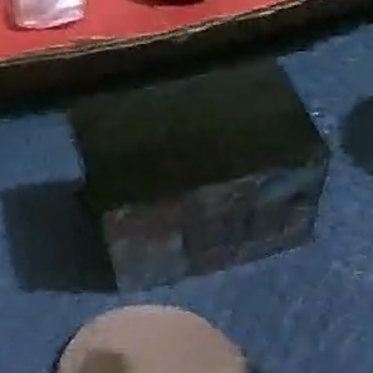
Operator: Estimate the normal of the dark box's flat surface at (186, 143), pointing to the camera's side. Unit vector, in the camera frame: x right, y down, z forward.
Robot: [0.00, -0.49, -0.87]
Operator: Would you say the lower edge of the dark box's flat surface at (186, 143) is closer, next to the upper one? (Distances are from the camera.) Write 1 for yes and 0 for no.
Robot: 1
